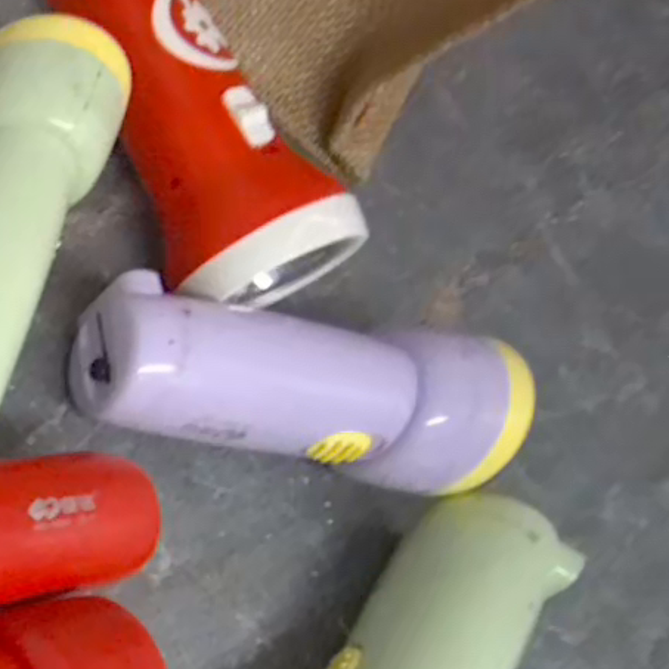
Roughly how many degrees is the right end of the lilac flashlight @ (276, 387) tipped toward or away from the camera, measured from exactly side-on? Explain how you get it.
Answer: Ends: right (524, 437); left (72, 347)
Axis, left to right (right, down, forward): (0.73, 0.22, 0.65)
Result: away by 40 deg
